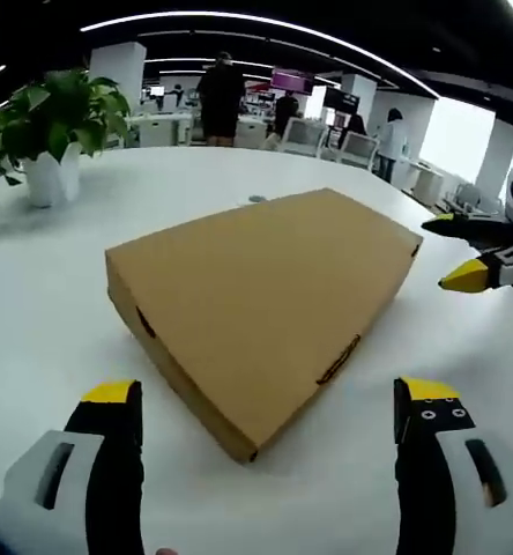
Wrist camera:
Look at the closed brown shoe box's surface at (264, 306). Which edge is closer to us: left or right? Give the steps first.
Normal (right, down, forward): x=0.14, y=-0.75, z=-0.65
Result: Left.
